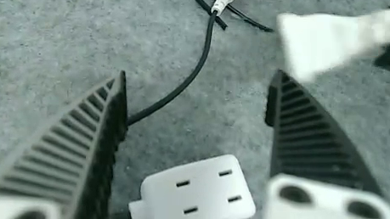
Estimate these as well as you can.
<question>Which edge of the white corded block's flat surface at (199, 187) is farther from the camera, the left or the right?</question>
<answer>right</answer>
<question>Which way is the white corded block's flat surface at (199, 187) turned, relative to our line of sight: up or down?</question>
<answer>up</answer>
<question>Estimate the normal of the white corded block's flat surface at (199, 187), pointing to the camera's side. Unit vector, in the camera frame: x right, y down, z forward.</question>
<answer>[0.18, -0.49, -0.85]</answer>
